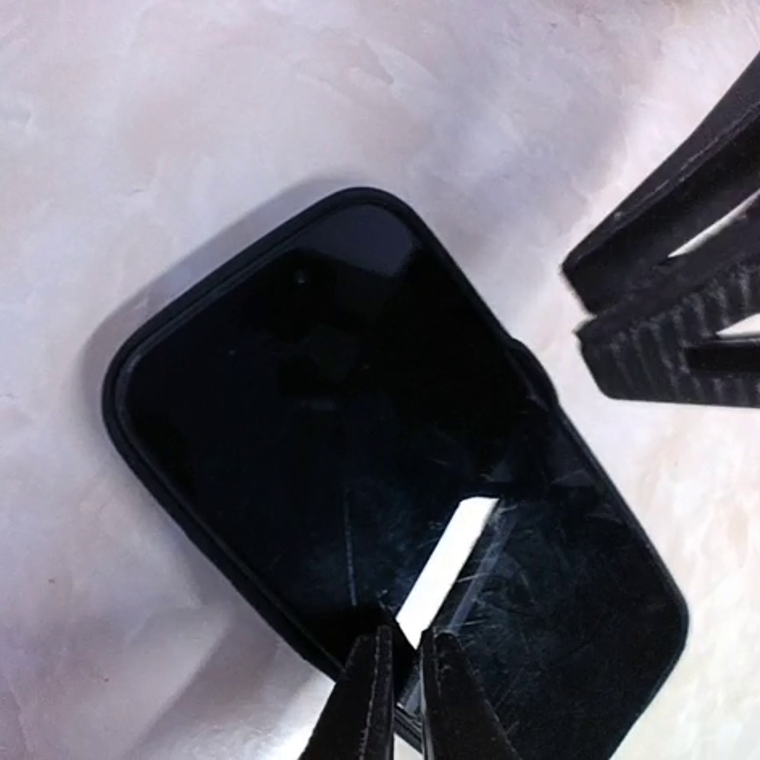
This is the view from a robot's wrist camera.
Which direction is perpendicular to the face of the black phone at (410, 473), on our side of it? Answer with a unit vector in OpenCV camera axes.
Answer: x=0.35, y=-0.12, z=-0.93
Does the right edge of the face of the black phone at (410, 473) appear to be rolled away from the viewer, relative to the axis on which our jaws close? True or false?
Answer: True.
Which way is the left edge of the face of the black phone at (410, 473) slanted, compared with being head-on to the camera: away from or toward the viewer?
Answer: Toward.
